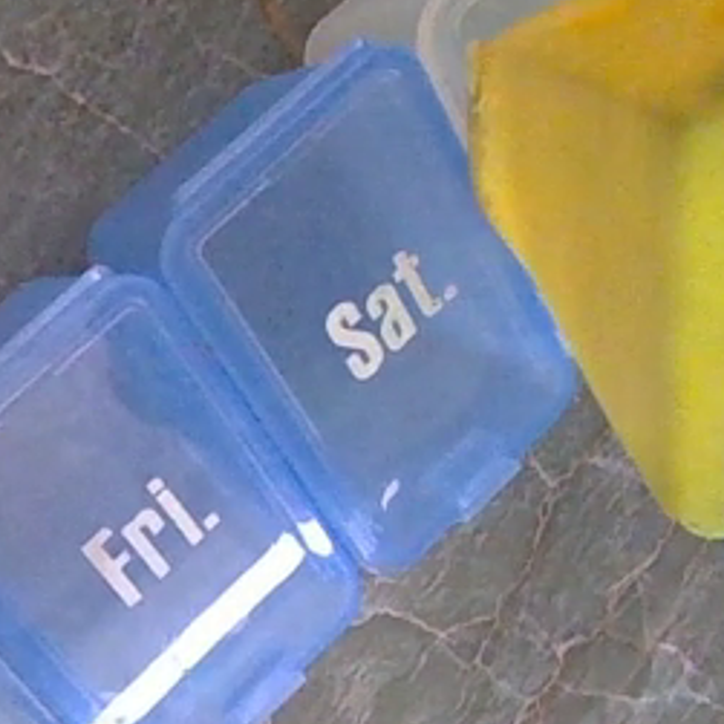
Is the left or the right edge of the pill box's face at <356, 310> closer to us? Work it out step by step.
Normal (right, down, forward): [0.57, 0.09, -0.82]
Result: Left
